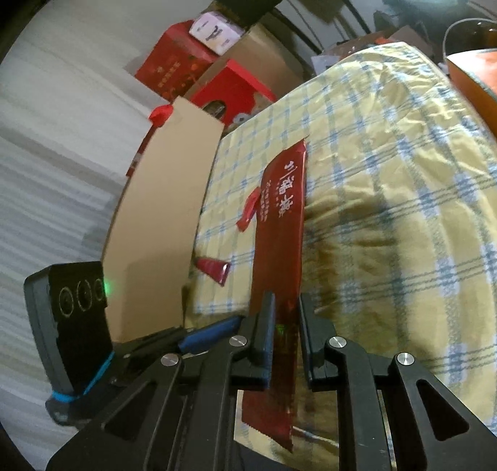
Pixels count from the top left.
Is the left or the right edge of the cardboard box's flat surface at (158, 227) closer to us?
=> Left
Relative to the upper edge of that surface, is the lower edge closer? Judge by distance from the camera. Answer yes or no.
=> Yes
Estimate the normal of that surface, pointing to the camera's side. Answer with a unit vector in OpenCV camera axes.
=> x=0.67, y=-0.24, z=-0.70
